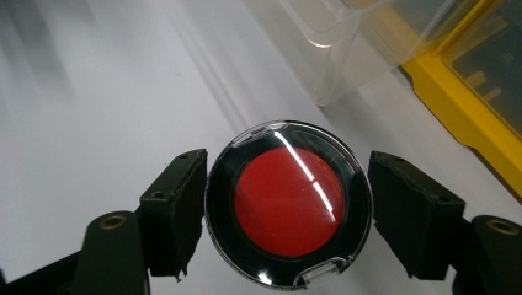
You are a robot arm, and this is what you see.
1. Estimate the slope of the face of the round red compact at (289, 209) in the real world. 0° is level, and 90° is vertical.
2°
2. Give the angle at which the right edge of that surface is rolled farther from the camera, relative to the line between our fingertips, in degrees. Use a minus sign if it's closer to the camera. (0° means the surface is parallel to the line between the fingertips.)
-1
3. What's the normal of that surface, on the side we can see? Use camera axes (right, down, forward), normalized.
x=-0.01, y=-0.27, z=-0.96
